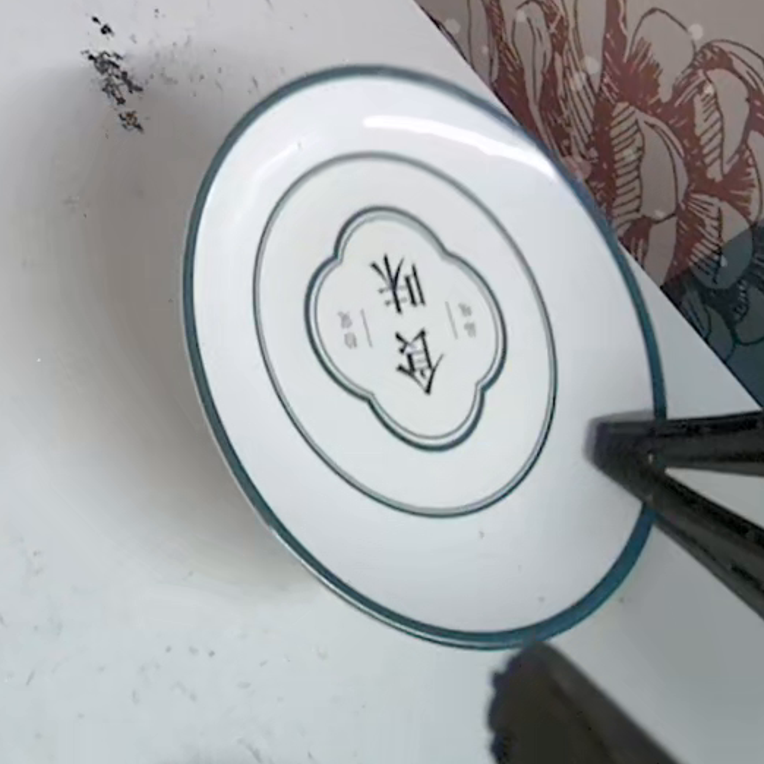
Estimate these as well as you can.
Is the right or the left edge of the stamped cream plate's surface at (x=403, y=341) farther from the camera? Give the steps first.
Normal (right, down, forward): x=0.57, y=-0.30, z=-0.76
Result: right
